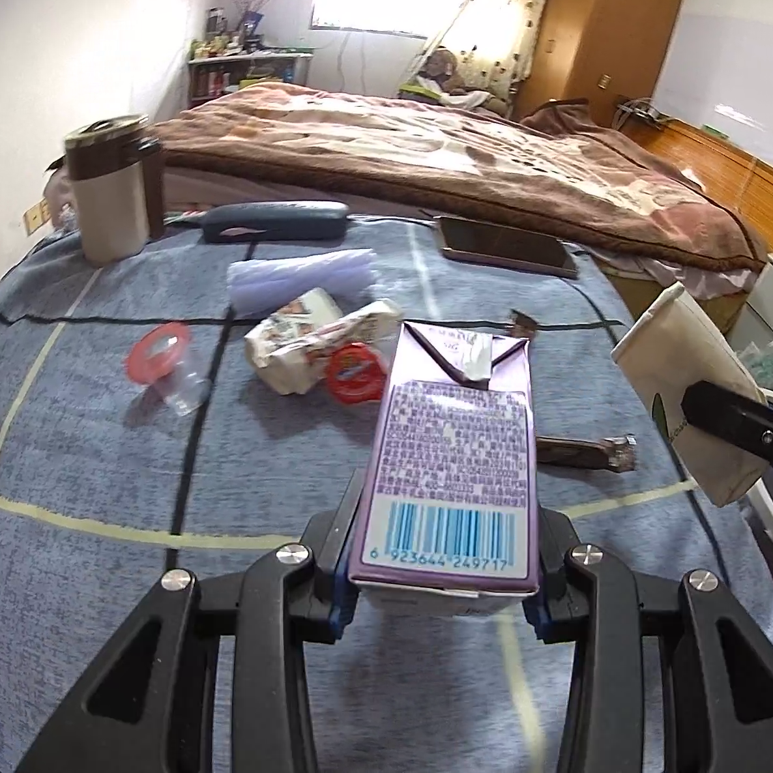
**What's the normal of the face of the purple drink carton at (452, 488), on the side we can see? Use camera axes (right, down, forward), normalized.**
(-0.06, -0.59, -0.81)

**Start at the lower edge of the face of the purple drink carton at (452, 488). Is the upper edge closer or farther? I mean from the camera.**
farther

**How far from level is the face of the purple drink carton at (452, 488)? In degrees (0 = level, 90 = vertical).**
12 degrees

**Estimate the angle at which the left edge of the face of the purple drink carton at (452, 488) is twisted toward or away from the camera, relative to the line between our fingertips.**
toward by 1 degree

